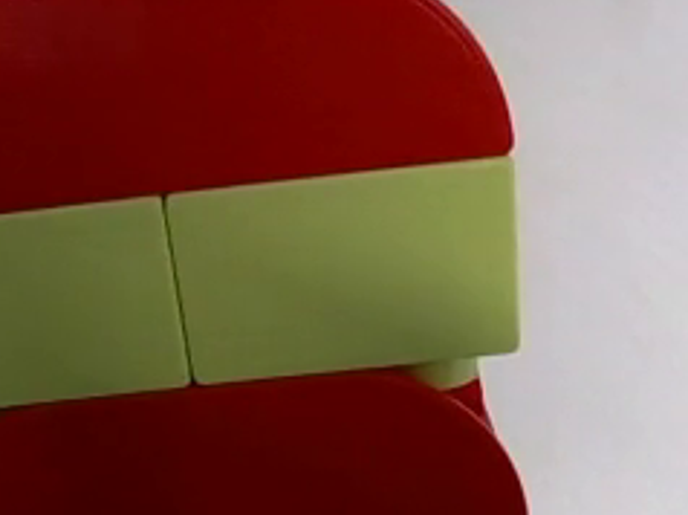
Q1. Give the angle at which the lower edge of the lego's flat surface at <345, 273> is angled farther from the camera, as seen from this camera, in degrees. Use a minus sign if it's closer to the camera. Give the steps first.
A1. Normal (right, down, forward): x=0.10, y=0.32, z=-0.94
Result: 19

